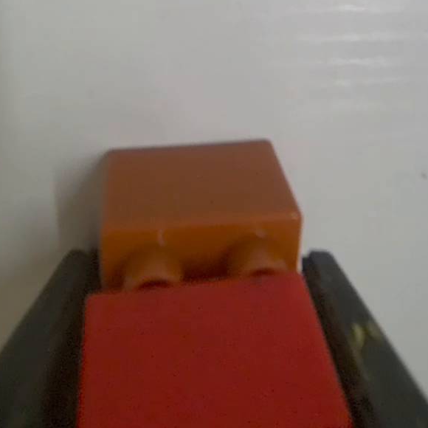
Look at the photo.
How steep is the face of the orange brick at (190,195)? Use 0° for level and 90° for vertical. 87 deg
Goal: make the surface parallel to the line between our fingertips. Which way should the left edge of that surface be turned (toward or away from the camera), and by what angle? turn it away from the camera by 2 deg
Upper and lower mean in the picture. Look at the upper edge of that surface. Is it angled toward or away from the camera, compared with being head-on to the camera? away
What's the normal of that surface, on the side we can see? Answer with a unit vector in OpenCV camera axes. x=0.04, y=-0.71, z=-0.70
